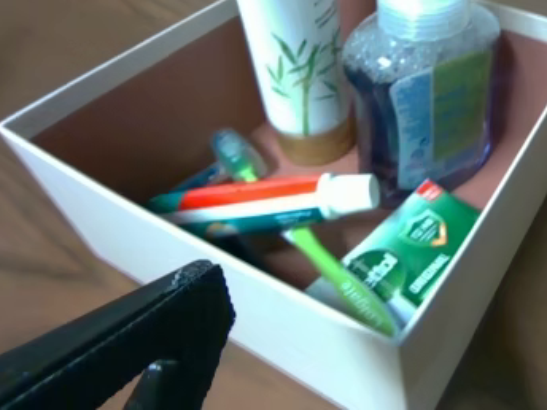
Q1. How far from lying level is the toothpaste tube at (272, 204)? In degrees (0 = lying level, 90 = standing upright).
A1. 13°

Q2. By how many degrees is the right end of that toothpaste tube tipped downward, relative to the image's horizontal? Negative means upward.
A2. -7

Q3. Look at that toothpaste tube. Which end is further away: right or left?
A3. Left

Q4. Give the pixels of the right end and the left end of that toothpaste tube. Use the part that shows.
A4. (378, 191) and (149, 218)

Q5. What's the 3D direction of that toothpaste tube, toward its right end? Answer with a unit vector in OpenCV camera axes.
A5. x=0.87, y=-0.08, z=-0.49

